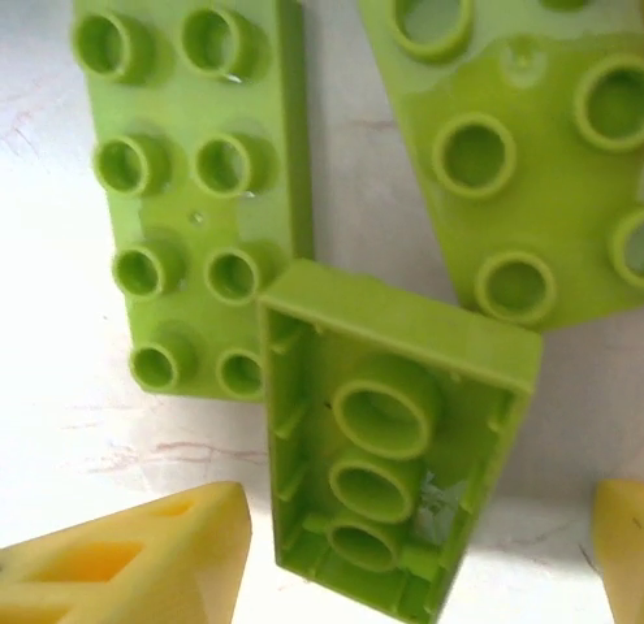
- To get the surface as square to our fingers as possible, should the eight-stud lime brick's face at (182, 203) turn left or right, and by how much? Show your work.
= Normal (right, down, forward): [-0.33, 0.30, -0.89]
Fingers: [0.16, -0.44, 0.88]
Result: turn it 10° right
